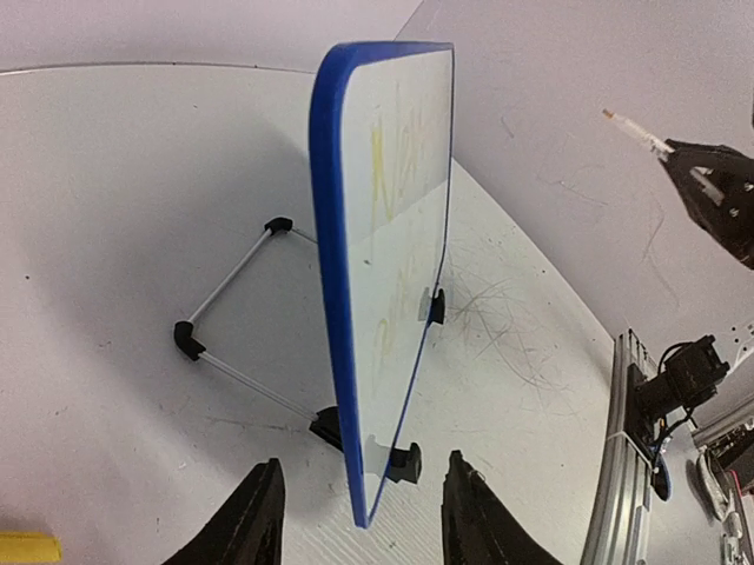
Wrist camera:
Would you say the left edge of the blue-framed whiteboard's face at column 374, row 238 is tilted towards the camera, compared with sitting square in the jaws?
Yes
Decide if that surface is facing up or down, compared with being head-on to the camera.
Down
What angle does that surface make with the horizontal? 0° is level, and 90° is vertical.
55 degrees
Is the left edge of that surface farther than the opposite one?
No
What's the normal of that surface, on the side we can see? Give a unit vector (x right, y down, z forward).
(0.97, 0.13, -0.23)
